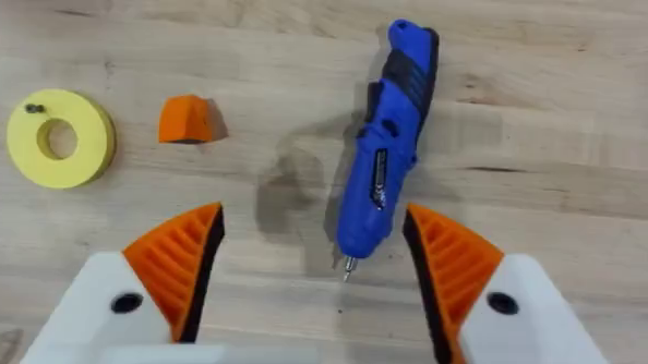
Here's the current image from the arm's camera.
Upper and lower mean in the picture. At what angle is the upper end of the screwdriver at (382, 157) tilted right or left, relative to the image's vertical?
18° right

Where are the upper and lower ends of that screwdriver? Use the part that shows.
(425, 24) and (343, 280)

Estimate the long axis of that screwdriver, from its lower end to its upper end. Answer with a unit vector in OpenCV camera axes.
[0.30, -0.96, -0.02]

